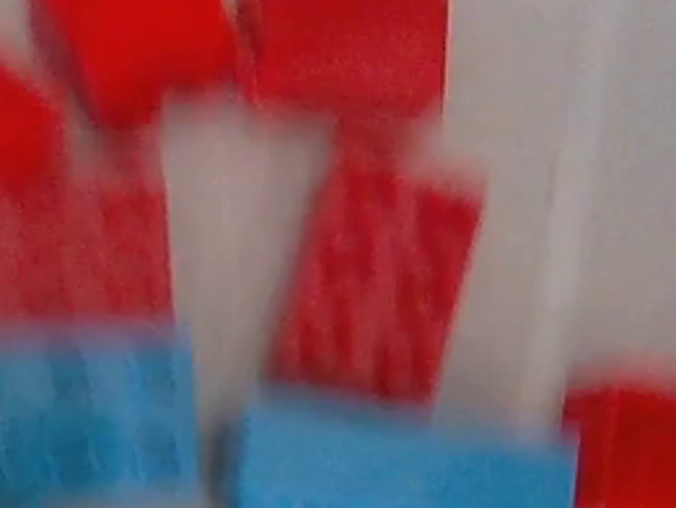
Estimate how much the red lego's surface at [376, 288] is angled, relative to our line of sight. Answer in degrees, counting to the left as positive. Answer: -18
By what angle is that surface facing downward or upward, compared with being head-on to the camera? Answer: up by 10°
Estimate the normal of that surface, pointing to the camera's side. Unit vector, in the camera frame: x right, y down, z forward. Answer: [0.27, -0.20, -0.94]
